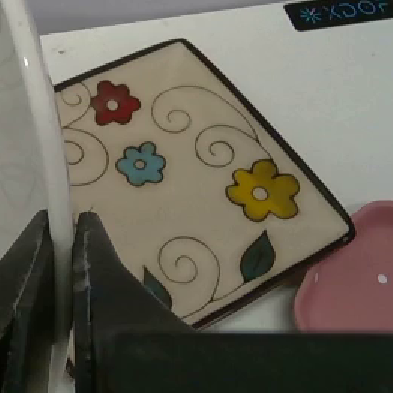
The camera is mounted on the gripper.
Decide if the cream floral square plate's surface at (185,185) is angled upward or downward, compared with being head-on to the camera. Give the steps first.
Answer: Normal (right, down, forward): (0.10, -0.51, -0.86)
Result: up
